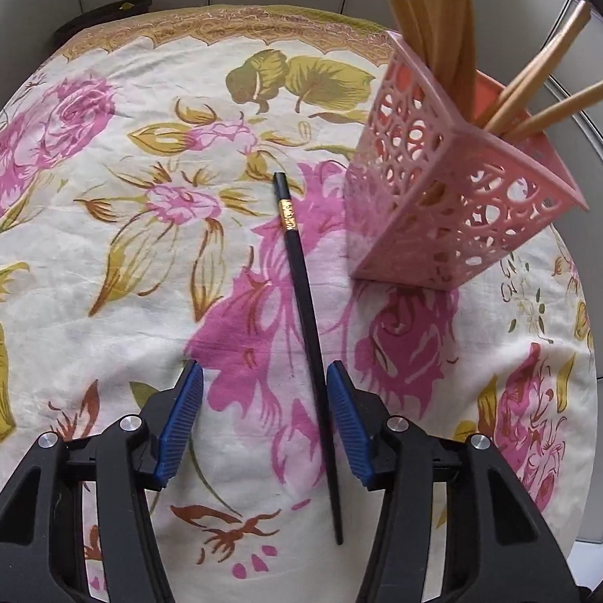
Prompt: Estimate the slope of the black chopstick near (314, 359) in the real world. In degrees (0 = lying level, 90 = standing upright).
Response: 0°.

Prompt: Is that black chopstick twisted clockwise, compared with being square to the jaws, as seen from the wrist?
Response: No.

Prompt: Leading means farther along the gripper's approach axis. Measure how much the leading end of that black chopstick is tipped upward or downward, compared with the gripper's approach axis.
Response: Upward by 57°.

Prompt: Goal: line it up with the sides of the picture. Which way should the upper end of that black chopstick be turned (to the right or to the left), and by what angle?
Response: Turn it to the right by 9°.

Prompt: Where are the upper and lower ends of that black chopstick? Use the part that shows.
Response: (278, 172) and (339, 544)

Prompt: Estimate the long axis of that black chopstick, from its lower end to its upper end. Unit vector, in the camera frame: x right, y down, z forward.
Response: x=-0.17, y=-0.95, z=0.27

